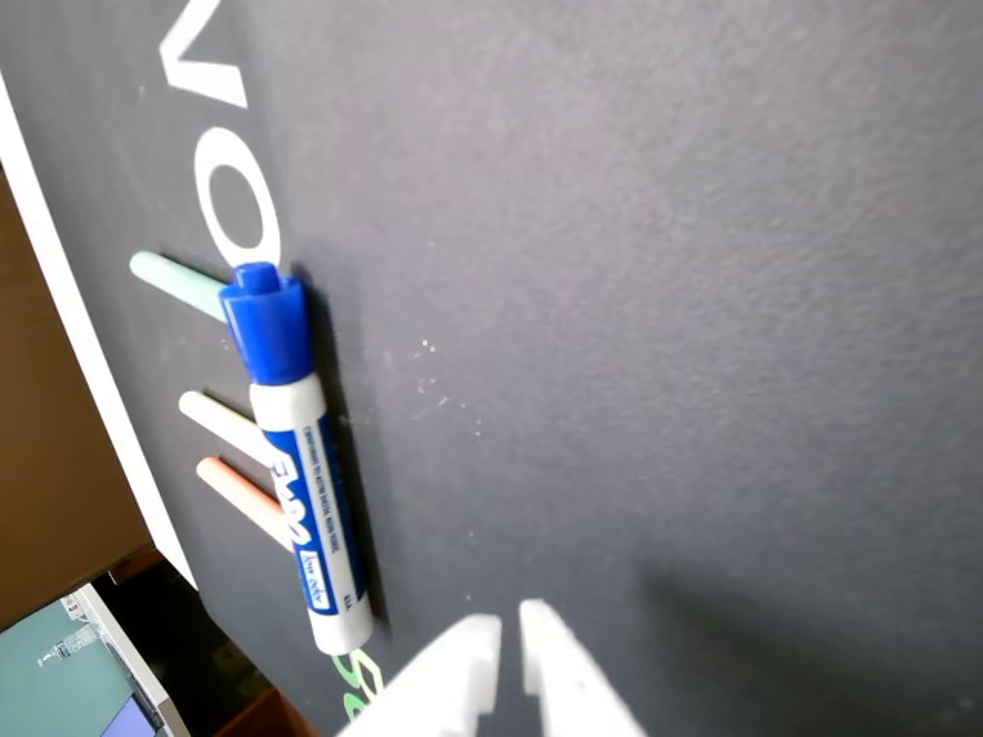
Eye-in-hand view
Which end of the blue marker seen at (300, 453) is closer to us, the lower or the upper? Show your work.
Ends: upper (251, 263); lower (350, 651)
Axis, lower to upper (right, down, forward): [-0.07, -0.91, -0.40]
Result: upper

